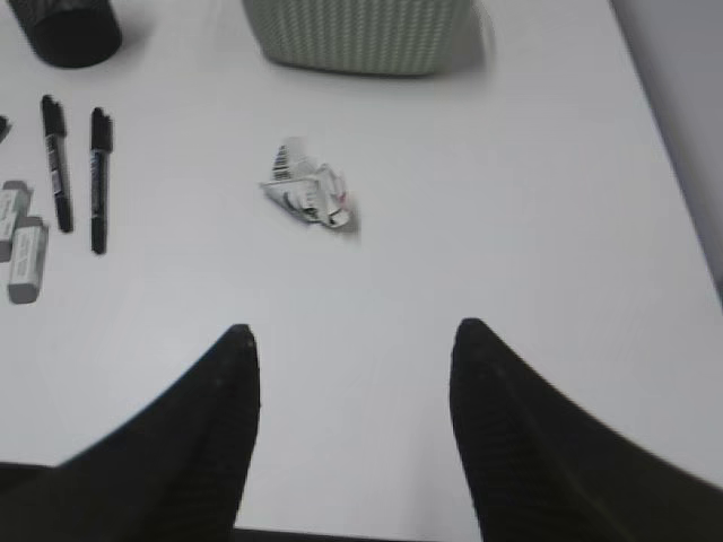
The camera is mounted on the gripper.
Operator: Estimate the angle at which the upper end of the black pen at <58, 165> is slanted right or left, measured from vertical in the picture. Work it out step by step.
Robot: Ends: upper <50, 95>; lower <65, 232>
Result: Left by 6°.
